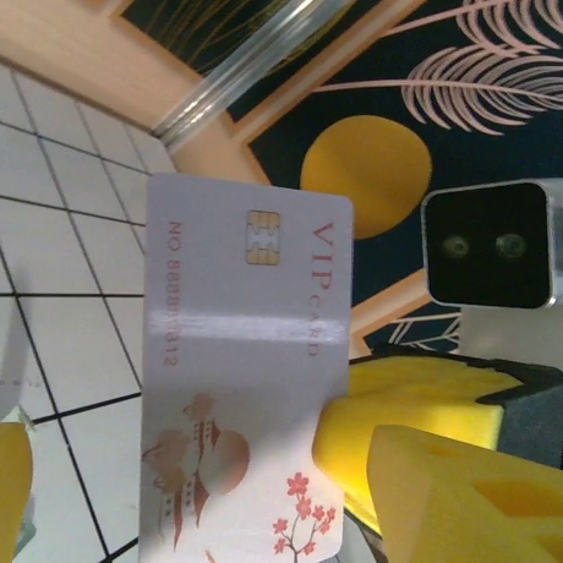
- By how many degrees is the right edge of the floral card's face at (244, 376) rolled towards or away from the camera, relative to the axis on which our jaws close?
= 24 deg away from the camera
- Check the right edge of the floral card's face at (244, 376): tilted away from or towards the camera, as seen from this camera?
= Away from the camera
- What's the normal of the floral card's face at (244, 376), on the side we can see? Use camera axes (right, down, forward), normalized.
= [0.56, 0.05, -0.83]
